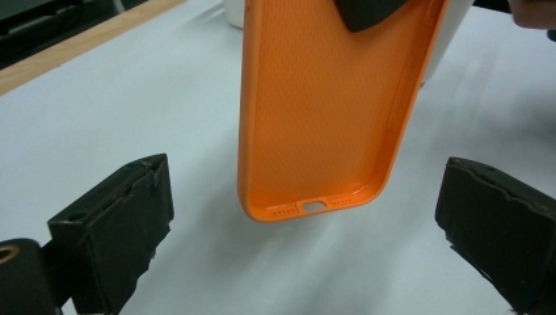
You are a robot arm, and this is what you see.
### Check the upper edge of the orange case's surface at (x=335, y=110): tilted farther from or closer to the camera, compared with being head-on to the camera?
Closer to the camera

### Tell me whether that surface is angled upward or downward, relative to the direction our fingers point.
Downward

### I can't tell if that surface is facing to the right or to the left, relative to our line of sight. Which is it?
To the right

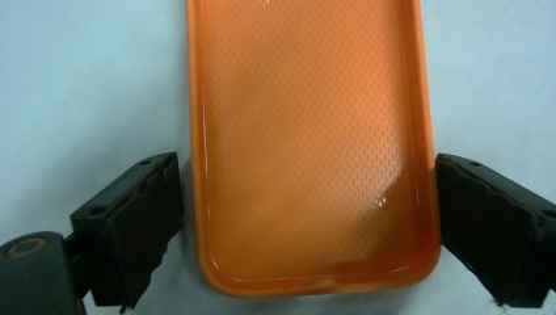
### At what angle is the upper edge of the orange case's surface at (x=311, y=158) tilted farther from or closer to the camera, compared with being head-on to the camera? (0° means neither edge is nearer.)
Farther from the camera by 4 degrees

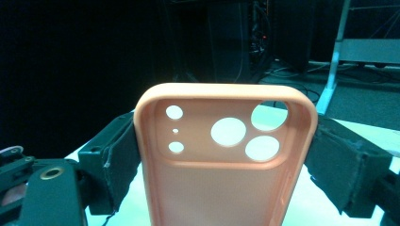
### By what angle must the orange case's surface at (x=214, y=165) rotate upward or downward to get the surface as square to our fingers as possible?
Turn it upward by 3 degrees

